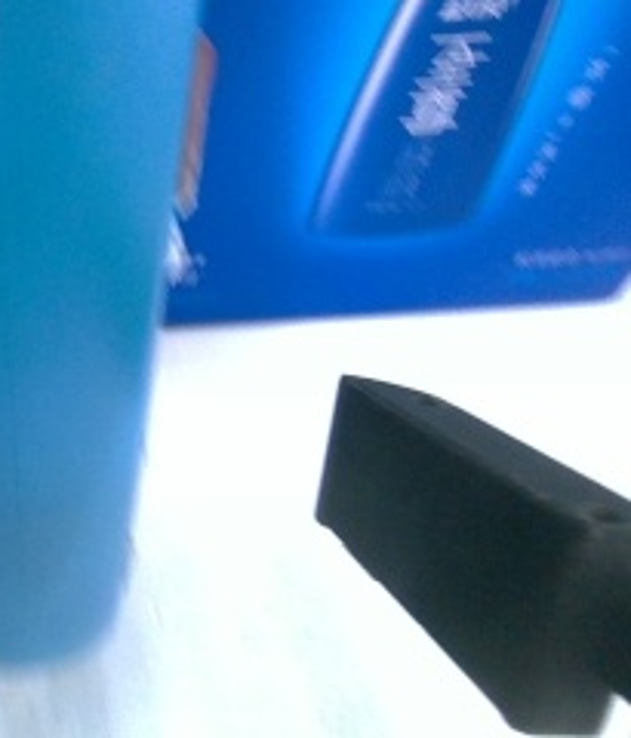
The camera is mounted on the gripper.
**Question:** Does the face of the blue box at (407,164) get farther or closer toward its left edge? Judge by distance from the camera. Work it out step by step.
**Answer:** Normal (right, down, forward): x=0.34, y=0.68, z=-0.66
Result: Closer.

